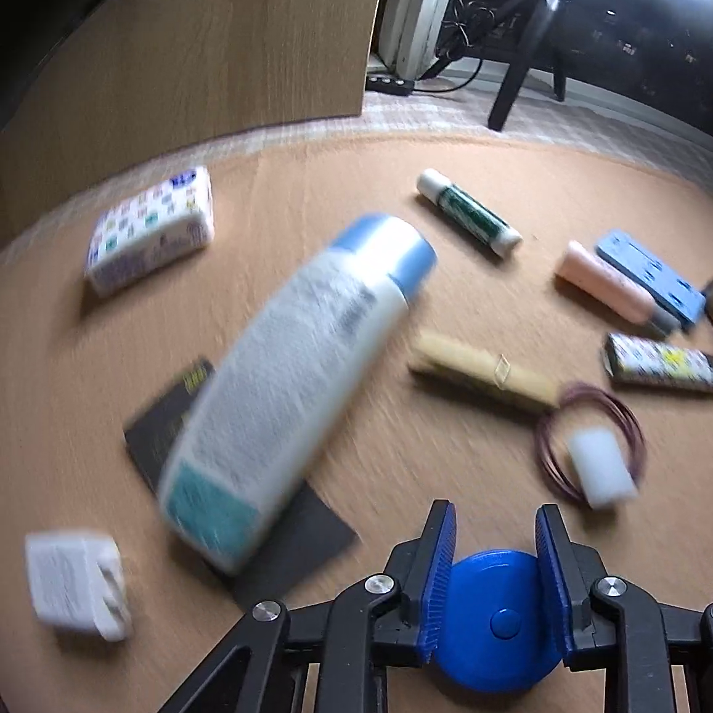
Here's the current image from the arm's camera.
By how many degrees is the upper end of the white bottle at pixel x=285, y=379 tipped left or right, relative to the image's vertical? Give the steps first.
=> Ends: upper x=407, y=222; lower x=194, y=554
Result: 33 degrees right
